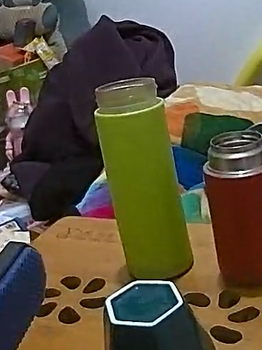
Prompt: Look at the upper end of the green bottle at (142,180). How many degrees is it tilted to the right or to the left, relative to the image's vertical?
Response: 11° left

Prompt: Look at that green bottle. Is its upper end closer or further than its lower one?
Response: Closer

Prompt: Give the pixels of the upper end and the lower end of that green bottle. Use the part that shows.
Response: (125,80) and (163,279)

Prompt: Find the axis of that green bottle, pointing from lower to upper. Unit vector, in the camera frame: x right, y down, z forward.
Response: [-0.18, -0.93, -0.33]

